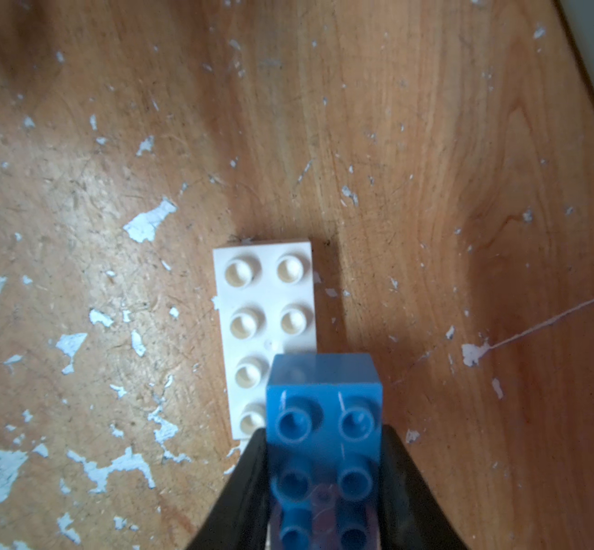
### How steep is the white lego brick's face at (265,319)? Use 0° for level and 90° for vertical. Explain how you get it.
Normal (right, down, forward): [0.03, 0.09, -1.00]
Up: [0.01, 0.16, -0.99]
Result: 4°.

